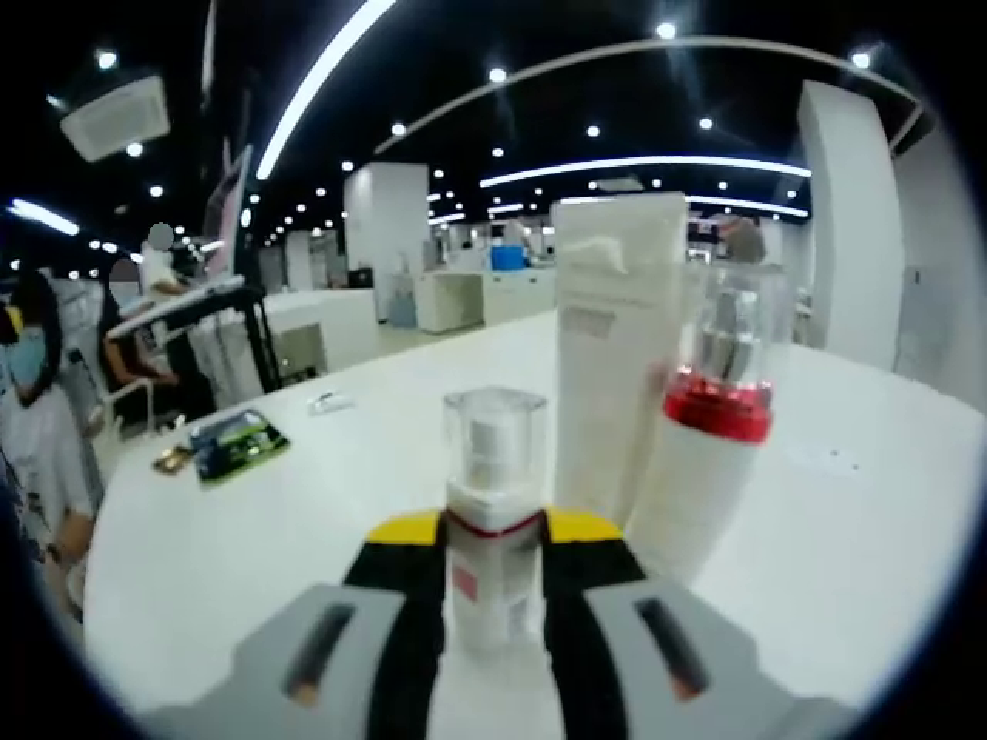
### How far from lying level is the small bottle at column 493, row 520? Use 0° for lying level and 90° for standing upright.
76 deg

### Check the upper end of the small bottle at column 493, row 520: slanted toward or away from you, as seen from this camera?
toward

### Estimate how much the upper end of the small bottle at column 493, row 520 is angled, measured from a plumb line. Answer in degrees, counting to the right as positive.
5

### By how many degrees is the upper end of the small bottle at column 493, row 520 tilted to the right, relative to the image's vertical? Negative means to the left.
2

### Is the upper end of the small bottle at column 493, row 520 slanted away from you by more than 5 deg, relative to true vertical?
yep

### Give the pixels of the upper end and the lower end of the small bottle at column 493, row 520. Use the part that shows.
column 498, row 387 and column 487, row 648

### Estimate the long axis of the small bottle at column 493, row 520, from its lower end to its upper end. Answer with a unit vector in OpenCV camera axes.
(0.03, -0.99, -0.12)

